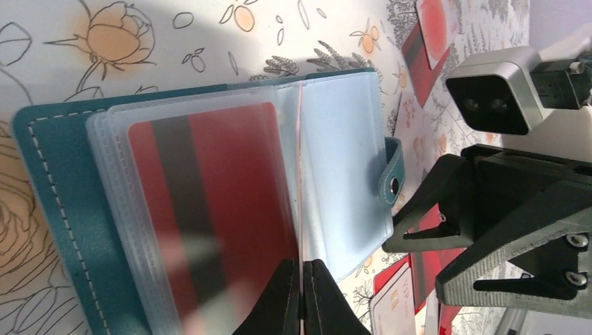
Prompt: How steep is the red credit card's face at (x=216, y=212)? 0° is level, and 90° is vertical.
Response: 2°

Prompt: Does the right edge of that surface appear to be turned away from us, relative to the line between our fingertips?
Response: yep

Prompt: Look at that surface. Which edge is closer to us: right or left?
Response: the left edge

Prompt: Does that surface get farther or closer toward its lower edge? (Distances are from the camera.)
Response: farther

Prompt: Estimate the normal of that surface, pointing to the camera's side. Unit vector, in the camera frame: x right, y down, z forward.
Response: [0.71, 0.08, -0.70]

